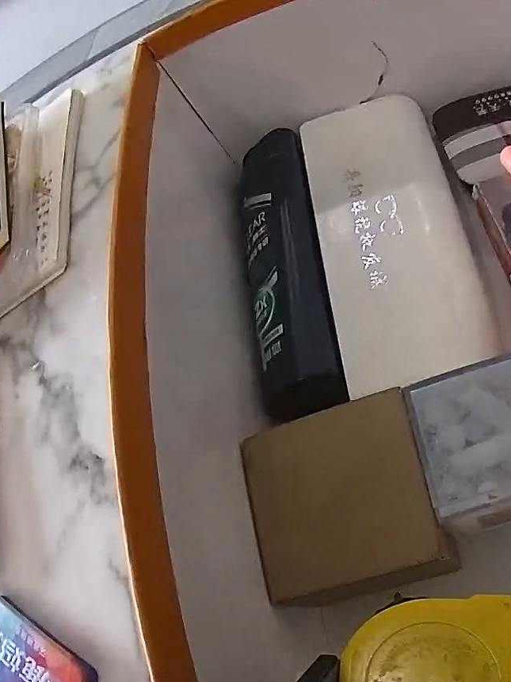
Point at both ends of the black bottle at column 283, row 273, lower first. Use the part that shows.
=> column 308, row 418 and column 264, row 130
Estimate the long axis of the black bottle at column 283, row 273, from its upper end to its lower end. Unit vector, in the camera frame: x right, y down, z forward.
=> [0.13, 0.86, -0.48]
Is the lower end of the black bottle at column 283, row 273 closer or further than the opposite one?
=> Closer.
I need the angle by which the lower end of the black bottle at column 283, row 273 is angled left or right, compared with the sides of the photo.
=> 9 degrees right.
